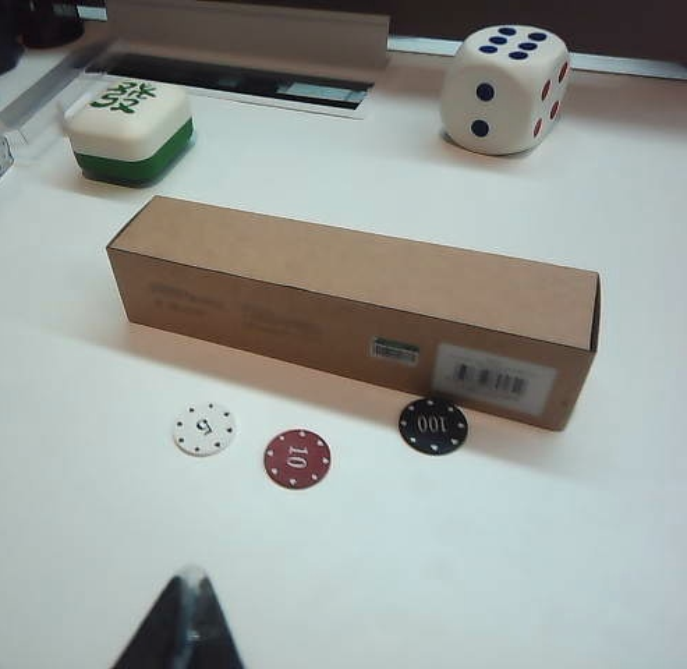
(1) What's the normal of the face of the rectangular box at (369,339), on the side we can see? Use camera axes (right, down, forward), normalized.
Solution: x=-0.31, y=0.65, z=-0.70
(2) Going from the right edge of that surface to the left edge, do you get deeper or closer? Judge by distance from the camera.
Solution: Deeper
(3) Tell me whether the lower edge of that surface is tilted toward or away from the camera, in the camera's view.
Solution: Away
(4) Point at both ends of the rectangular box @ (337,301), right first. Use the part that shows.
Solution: (594,354) and (106,253)
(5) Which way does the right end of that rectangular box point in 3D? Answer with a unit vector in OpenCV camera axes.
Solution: x=0.95, y=0.22, z=-0.22
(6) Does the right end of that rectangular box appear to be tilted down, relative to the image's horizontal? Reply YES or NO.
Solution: YES
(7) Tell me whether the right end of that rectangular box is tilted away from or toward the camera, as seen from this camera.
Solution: Toward
